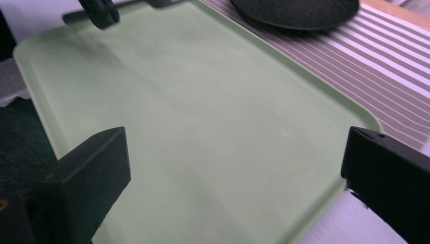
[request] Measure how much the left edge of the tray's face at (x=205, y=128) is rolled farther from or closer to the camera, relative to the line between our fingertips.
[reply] 0°
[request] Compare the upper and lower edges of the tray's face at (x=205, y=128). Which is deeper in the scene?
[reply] upper
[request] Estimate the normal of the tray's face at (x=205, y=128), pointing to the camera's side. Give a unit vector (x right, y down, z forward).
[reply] [0.01, -0.57, -0.82]
